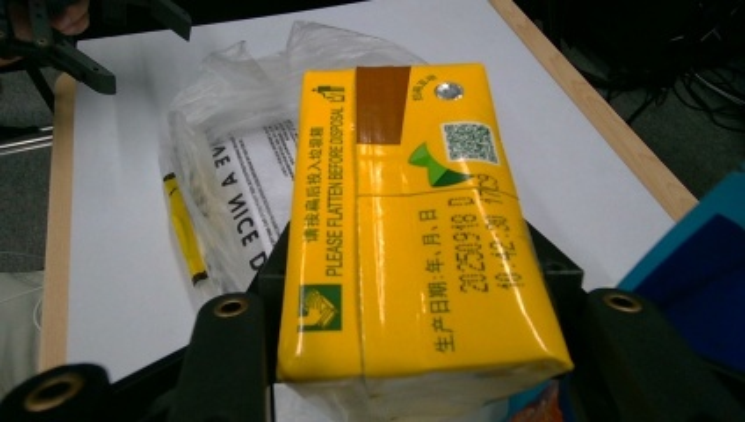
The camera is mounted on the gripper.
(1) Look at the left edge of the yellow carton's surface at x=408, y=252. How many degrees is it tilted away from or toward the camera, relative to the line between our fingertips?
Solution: 4 degrees away
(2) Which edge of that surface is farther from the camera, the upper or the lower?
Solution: Upper
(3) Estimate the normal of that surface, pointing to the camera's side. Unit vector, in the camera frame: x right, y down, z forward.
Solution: (-0.06, -0.49, -0.87)
